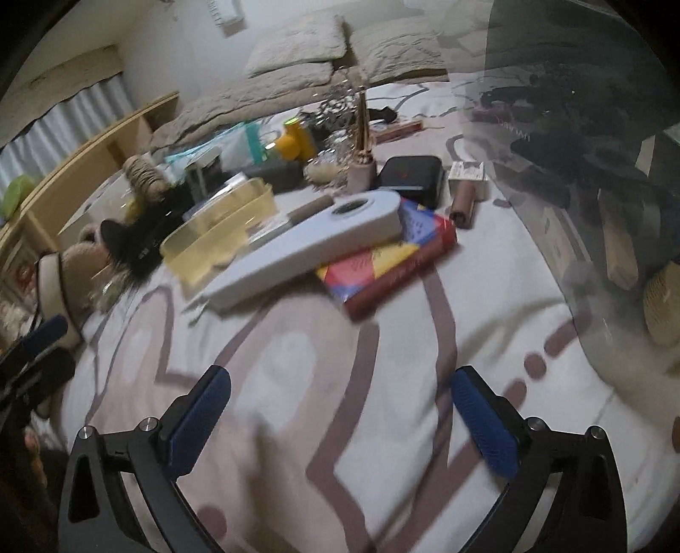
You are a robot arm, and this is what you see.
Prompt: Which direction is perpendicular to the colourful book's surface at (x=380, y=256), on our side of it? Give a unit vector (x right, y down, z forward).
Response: [-0.28, -0.62, -0.73]

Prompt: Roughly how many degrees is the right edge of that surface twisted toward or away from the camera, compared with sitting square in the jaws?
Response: 16 deg toward.

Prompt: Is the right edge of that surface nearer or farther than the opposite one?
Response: Nearer.

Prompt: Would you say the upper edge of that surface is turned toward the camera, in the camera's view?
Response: No.

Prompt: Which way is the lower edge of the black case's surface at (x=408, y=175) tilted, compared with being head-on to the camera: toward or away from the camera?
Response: Toward.

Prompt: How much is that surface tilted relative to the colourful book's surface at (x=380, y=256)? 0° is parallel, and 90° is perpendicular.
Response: 1 deg.

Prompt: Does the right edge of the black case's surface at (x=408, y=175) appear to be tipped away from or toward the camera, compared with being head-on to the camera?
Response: Toward.

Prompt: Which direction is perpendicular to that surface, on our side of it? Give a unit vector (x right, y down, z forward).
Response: [-0.27, -0.64, -0.72]

